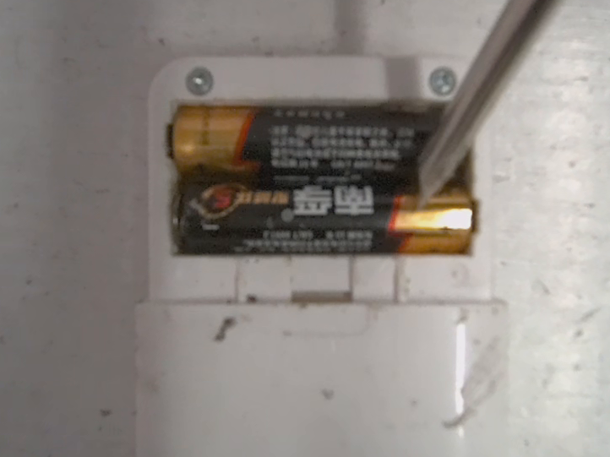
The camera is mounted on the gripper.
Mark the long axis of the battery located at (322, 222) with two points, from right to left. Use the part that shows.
(475, 229) and (174, 215)
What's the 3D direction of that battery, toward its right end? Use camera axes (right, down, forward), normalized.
[1.00, 0.04, 0.03]
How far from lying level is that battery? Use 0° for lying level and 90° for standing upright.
2 degrees.
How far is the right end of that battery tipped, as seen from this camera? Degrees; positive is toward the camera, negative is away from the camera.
-3
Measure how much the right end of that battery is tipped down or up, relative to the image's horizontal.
3 degrees down.
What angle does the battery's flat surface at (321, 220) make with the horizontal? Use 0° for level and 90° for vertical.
16 degrees.
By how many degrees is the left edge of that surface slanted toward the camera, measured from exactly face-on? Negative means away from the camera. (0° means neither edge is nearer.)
4
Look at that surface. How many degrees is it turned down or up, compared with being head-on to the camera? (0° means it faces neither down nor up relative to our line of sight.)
13 degrees up.
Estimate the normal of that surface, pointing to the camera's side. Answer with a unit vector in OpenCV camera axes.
[0.03, -0.22, -0.98]
